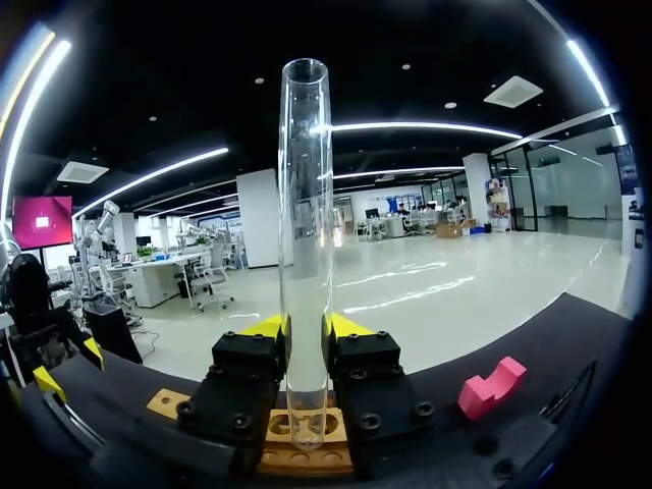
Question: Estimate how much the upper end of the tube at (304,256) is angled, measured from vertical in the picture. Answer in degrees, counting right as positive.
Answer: -1

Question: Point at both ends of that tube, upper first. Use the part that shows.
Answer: (304,59) and (309,450)

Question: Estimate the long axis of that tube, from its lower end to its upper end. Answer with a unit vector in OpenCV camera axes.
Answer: [-0.01, -1.00, -0.04]

